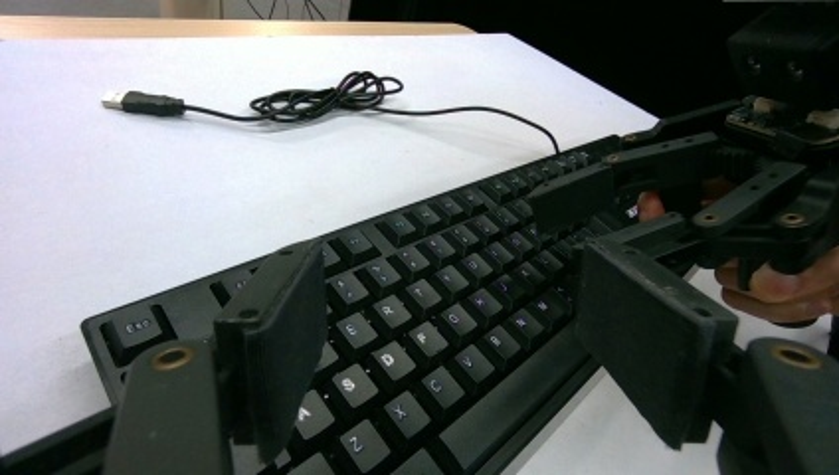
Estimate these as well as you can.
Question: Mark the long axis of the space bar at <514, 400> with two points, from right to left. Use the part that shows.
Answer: <583, 338> and <444, 465>

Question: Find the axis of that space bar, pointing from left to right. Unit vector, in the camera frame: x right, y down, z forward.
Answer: x=0.72, y=-0.30, z=0.62

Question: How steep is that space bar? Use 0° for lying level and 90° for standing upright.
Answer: 0°

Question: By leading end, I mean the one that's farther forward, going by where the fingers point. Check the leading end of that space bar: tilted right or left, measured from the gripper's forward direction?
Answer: Right

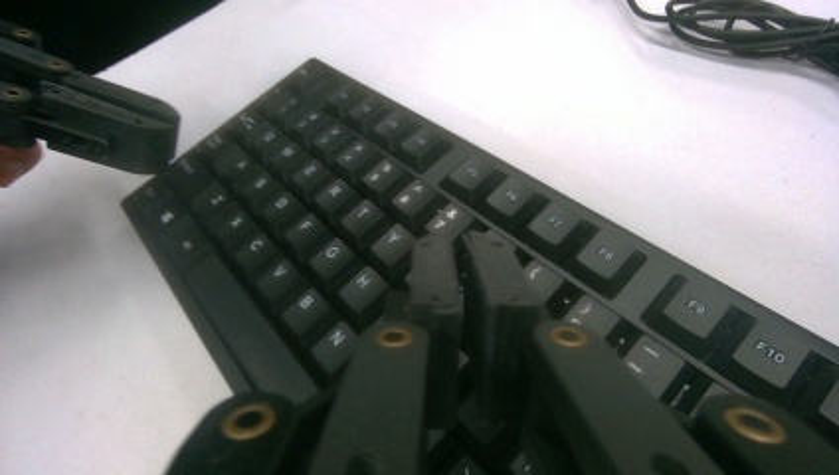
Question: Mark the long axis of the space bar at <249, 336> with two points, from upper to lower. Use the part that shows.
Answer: <196, 265> and <300, 405>

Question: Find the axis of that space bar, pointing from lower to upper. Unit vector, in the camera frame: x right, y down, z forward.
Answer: x=-0.68, y=-0.51, z=0.53

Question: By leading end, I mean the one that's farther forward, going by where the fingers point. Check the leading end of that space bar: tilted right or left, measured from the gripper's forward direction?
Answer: Left

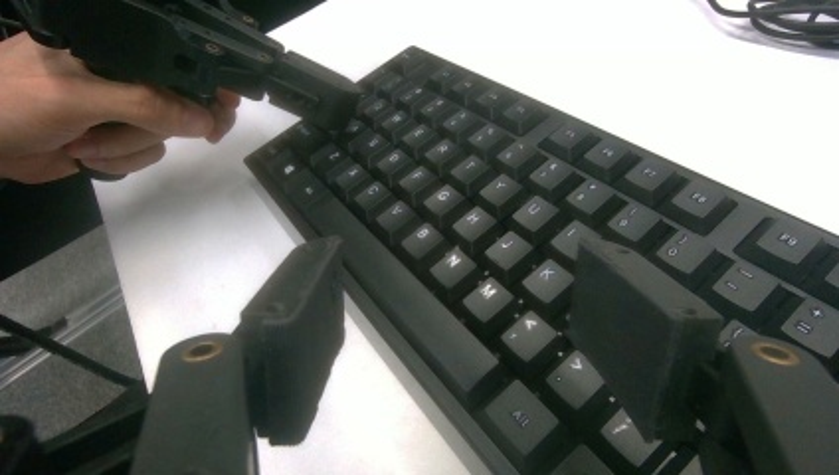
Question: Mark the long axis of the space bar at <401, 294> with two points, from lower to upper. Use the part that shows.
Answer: <488, 392> and <318, 200>

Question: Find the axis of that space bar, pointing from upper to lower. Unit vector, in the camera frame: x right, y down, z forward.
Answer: x=0.57, y=0.54, z=-0.62

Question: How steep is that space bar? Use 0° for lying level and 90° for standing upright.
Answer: 1°

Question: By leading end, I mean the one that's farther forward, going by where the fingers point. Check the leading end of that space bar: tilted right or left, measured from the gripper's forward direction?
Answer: Left

